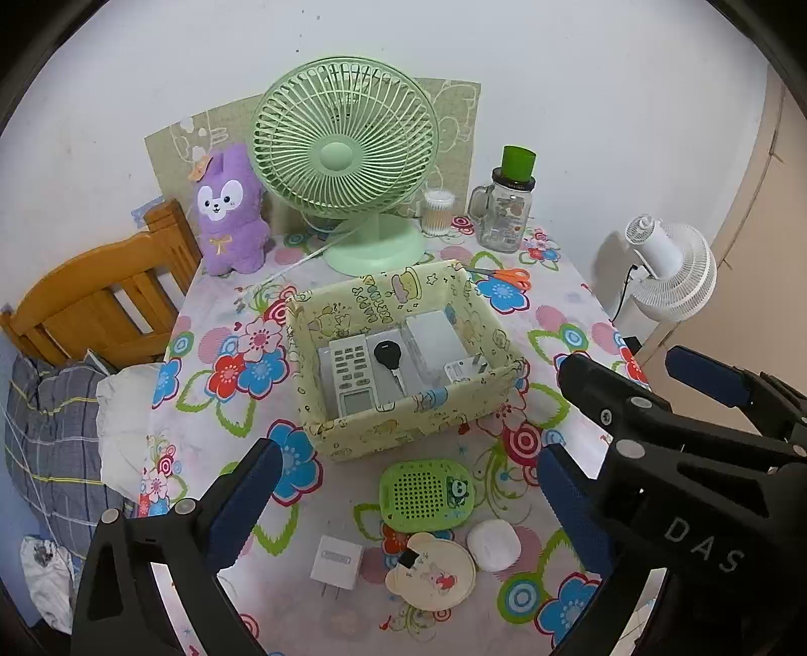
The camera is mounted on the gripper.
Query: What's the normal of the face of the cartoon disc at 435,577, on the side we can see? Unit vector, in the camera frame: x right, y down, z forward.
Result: x=0.00, y=-0.64, z=-0.77
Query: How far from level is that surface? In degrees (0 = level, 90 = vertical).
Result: 1 deg
